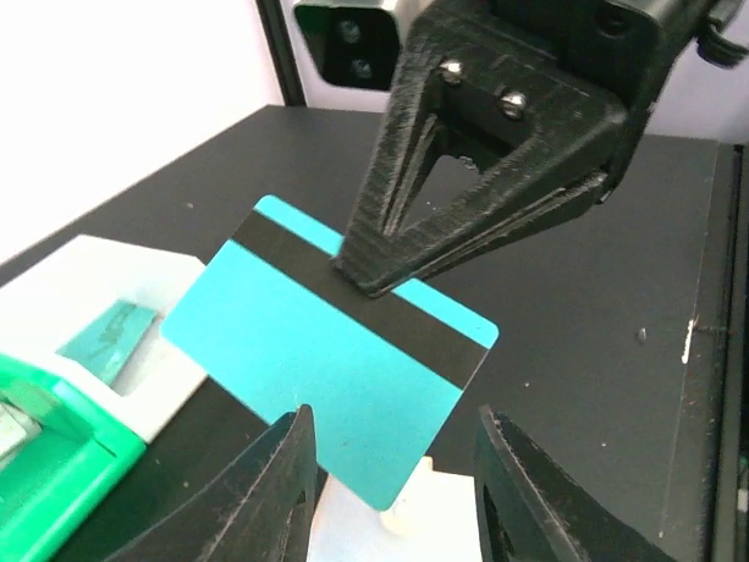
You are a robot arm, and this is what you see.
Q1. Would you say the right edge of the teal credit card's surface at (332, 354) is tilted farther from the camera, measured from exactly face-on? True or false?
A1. false

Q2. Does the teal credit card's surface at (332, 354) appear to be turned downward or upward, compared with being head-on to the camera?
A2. upward

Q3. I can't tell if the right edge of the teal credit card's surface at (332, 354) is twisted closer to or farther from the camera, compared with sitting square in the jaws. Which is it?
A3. closer to the camera

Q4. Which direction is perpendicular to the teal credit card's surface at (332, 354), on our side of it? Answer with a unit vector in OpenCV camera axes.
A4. (-0.23, -0.33, -0.92)

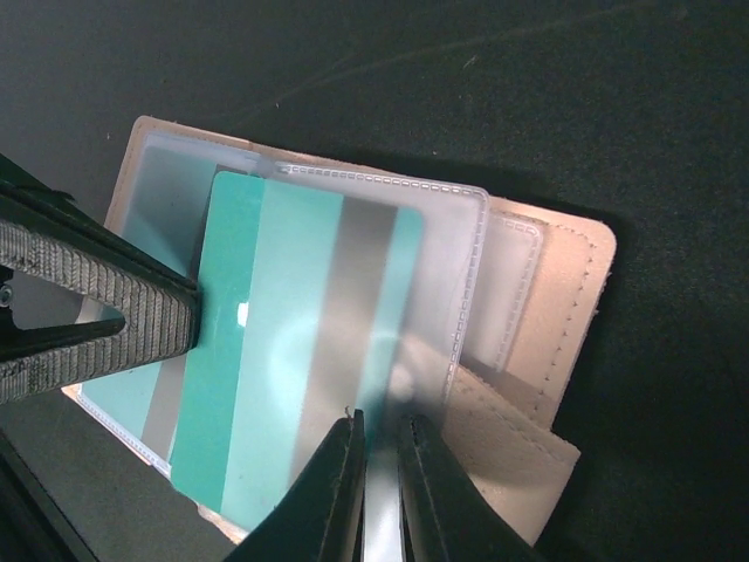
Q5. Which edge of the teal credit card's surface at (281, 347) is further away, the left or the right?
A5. the left edge

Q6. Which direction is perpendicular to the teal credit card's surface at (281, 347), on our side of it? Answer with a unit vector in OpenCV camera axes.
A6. (-0.41, -0.01, -0.91)

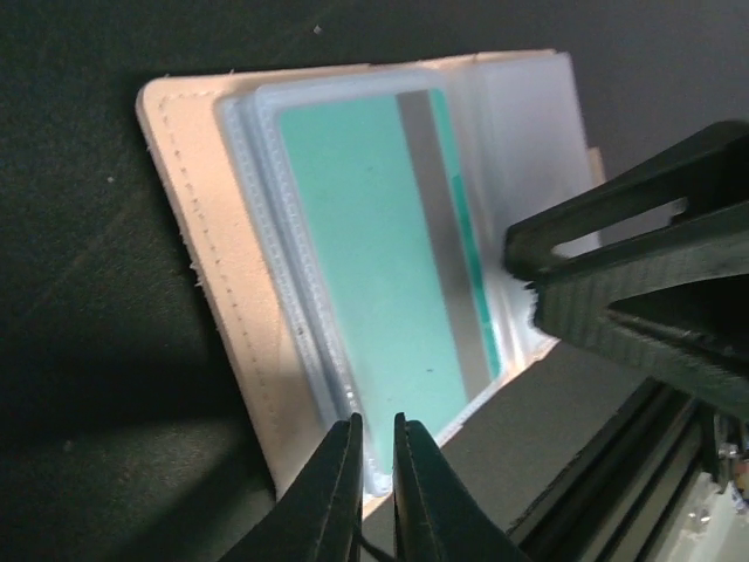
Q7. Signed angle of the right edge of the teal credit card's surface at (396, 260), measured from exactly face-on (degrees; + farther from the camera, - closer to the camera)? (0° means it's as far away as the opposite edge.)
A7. 45

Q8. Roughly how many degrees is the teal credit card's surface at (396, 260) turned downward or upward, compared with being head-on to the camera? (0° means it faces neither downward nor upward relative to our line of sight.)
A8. 2° upward

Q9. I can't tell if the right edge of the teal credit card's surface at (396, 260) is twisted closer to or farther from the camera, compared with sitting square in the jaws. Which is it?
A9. farther from the camera

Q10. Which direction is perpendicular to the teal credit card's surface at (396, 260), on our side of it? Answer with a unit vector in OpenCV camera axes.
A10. (0.67, 0.01, -0.74)

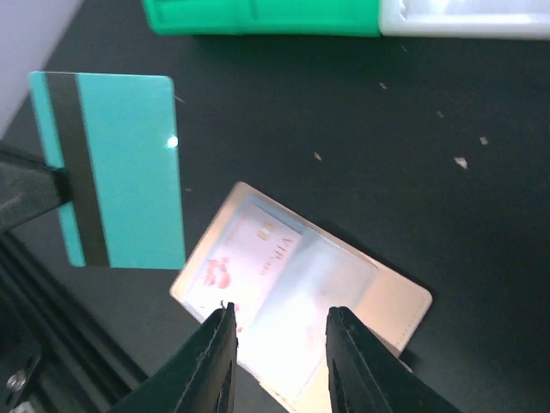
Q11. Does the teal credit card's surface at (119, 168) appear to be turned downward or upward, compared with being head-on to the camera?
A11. downward

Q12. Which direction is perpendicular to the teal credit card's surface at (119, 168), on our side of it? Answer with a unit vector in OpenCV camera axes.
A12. (0.03, 0.40, -0.91)

